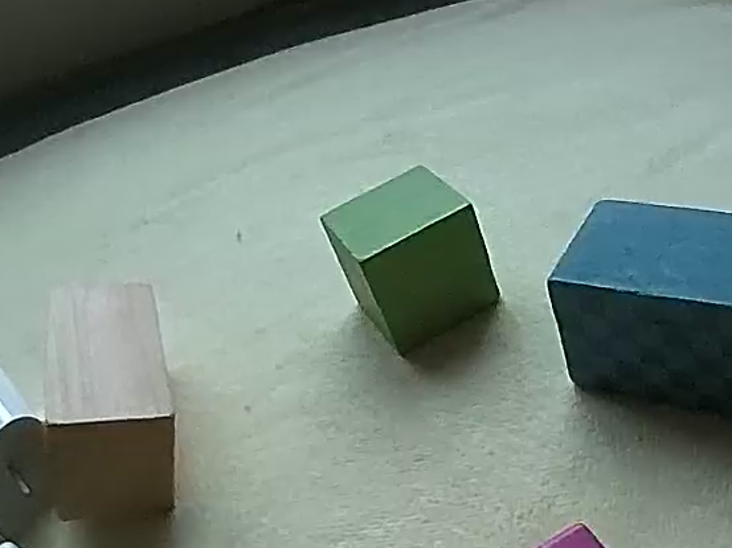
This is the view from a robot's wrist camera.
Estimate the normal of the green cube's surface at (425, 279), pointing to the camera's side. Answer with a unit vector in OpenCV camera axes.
[0.30, 0.39, -0.87]
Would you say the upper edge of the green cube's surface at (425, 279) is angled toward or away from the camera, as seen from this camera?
Toward
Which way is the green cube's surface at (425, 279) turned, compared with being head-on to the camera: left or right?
Right
